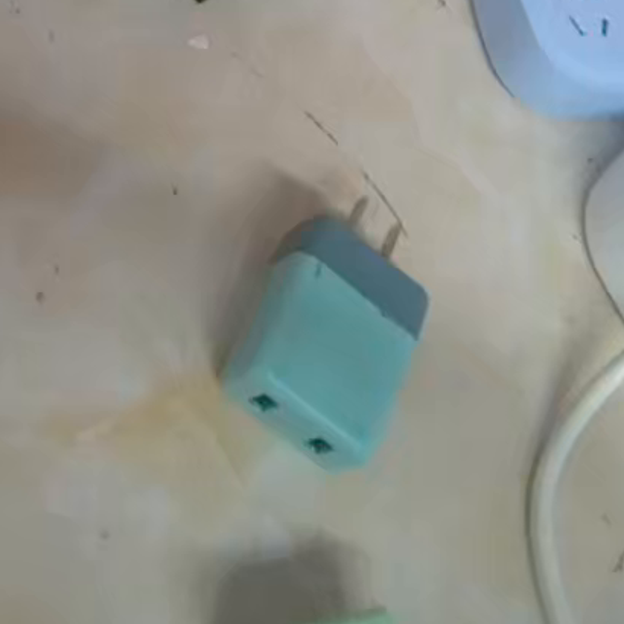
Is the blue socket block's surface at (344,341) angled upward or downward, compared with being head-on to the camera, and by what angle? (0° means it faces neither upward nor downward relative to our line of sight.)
up by 8°

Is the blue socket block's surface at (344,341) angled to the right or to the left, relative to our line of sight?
right

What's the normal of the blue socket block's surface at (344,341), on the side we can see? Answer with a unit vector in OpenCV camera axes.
[0.42, -0.14, -0.90]

